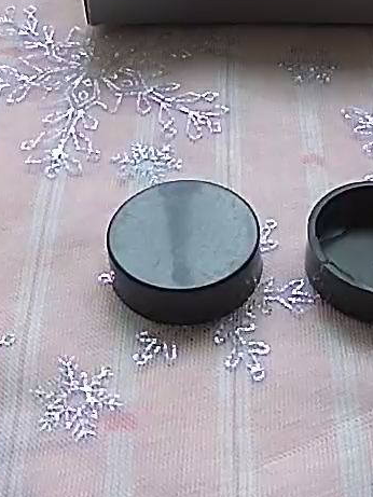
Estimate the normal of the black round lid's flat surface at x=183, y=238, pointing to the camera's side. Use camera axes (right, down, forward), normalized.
[-0.05, -0.68, -0.73]
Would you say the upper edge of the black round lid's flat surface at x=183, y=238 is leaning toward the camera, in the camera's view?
No.
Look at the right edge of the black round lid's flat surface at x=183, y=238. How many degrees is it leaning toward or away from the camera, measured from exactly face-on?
Toward the camera by 4 degrees.
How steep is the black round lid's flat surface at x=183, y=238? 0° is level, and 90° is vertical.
2 degrees.
